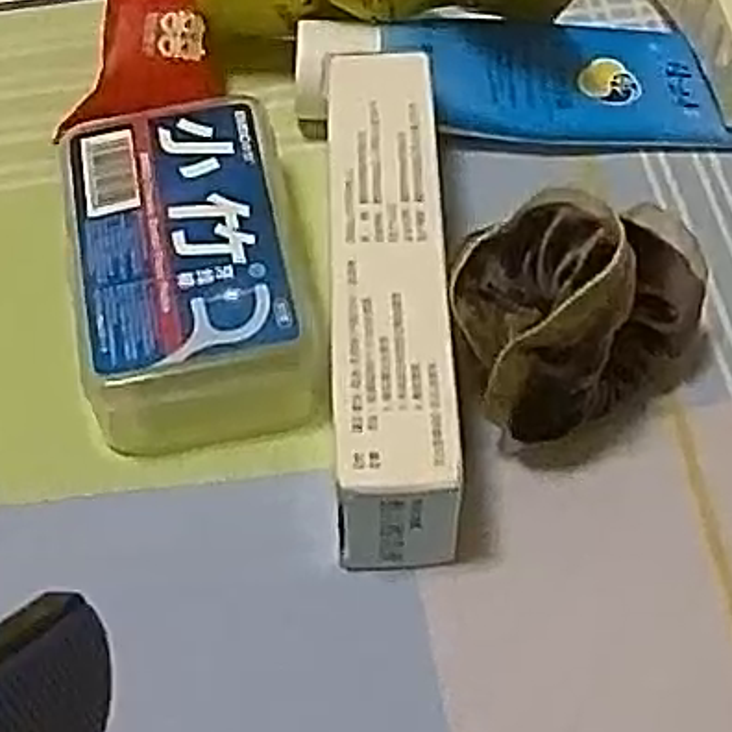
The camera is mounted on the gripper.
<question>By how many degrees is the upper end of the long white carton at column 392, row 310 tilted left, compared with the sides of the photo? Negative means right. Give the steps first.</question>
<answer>Ends: upper column 382, row 53; lower column 407, row 567
Result: 3</answer>
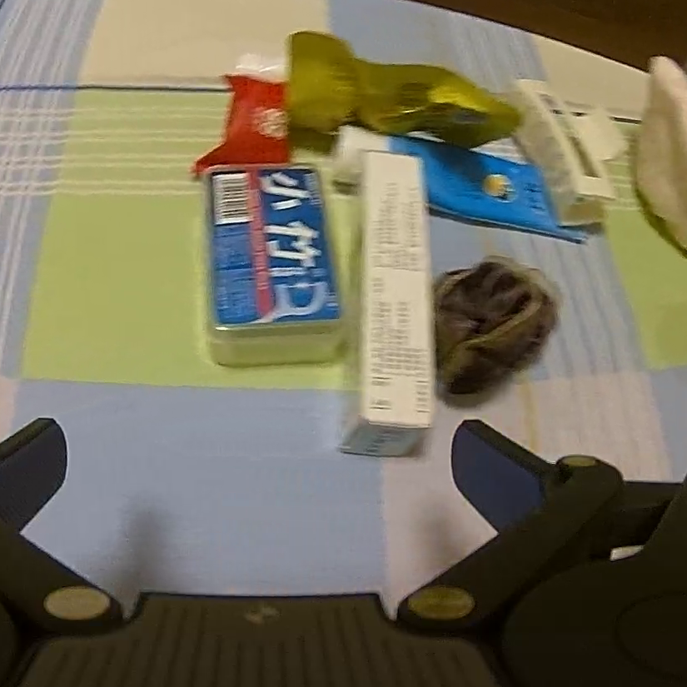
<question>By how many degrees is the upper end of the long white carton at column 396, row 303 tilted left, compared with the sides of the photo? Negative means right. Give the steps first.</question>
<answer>Ends: upper column 394, row 148; lower column 392, row 457
Result: 0</answer>
